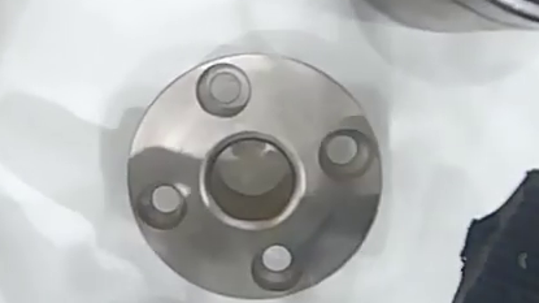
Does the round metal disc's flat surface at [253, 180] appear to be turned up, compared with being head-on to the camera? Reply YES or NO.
NO
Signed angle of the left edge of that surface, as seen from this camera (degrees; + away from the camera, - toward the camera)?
2
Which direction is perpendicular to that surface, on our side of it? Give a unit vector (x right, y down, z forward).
x=-0.01, y=0.13, z=-0.99
